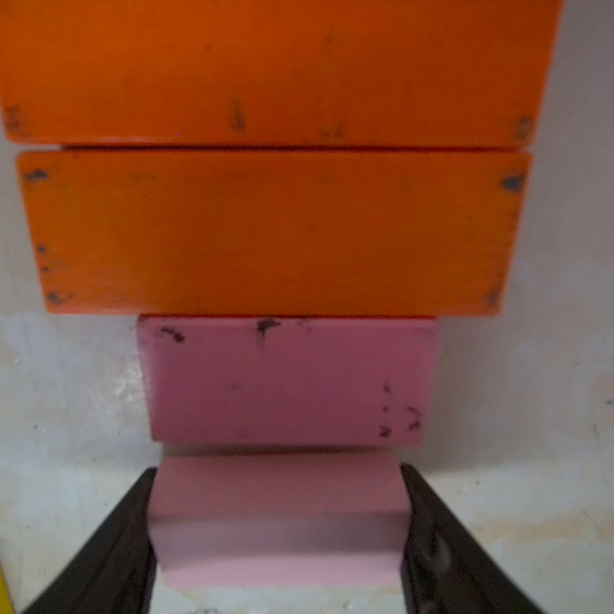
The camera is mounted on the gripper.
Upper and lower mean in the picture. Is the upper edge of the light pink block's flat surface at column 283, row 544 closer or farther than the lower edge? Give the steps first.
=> Normal (right, down, forward): x=0.13, y=0.39, z=-0.91
Result: closer
